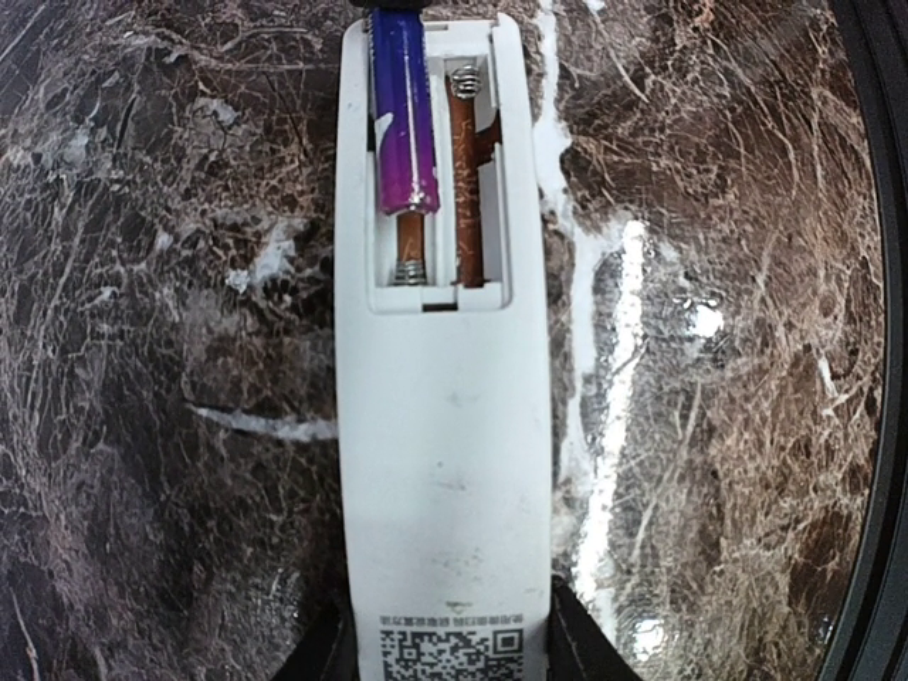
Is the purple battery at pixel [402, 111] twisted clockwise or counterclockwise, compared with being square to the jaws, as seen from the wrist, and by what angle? Counterclockwise by 5 degrees
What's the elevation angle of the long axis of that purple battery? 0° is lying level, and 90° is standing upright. 11 degrees
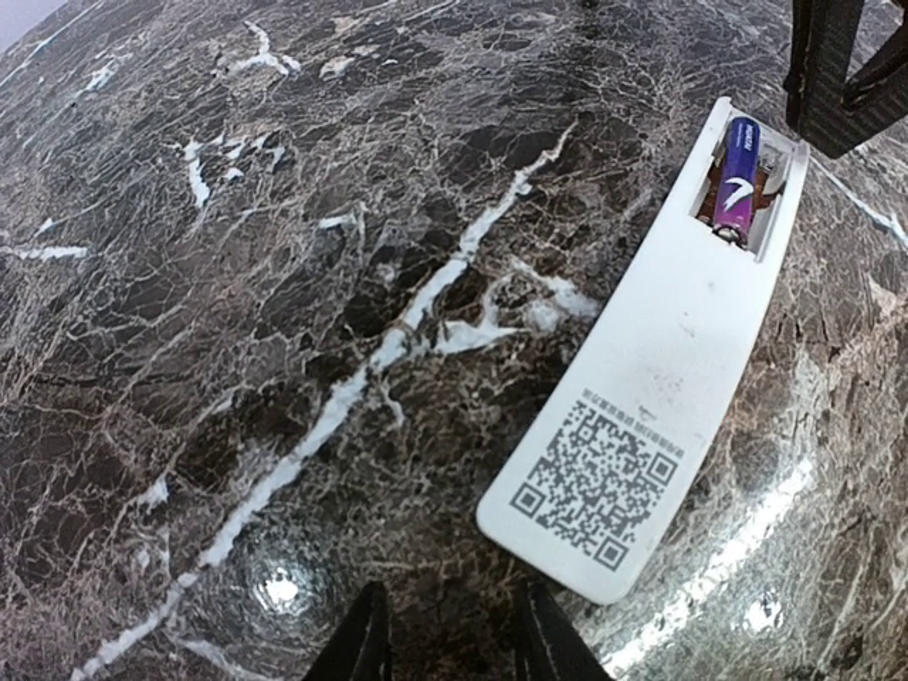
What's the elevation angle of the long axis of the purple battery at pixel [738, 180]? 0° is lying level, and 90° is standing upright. 6 degrees
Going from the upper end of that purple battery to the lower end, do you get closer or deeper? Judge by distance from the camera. Closer
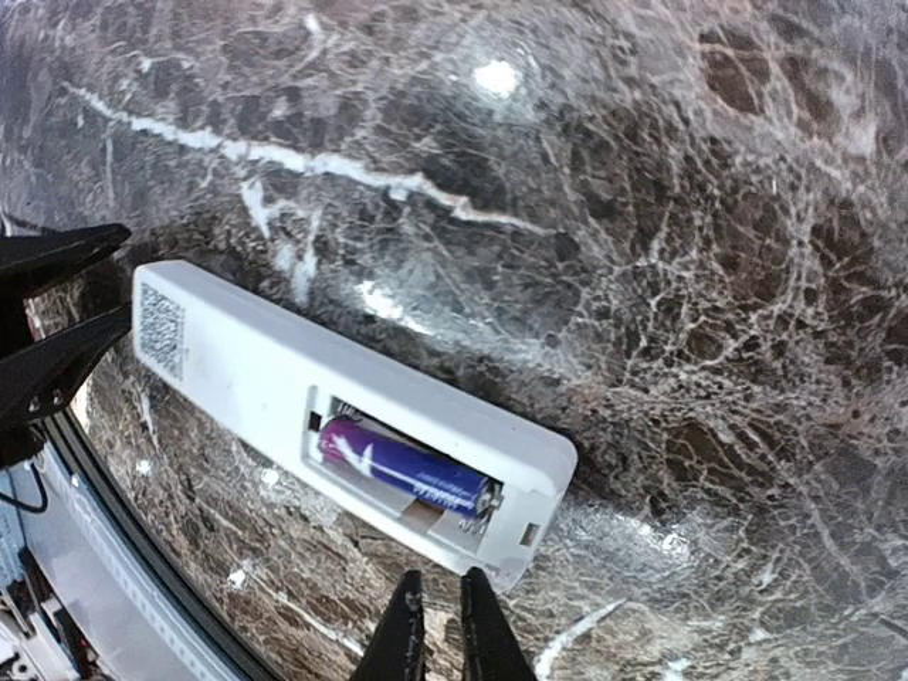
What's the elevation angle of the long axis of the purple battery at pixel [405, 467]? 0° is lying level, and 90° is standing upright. 3 degrees
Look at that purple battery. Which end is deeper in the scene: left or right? Left
